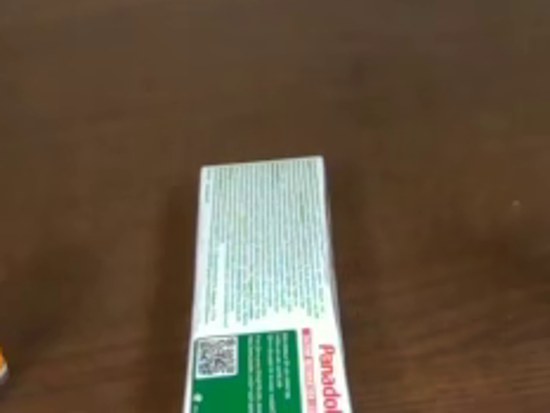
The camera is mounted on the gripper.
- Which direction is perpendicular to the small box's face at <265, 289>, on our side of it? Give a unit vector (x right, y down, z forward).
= (-0.14, -0.71, -0.69)
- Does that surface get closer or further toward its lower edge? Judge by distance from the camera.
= Closer.
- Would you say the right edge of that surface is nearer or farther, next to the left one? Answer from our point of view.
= Nearer.
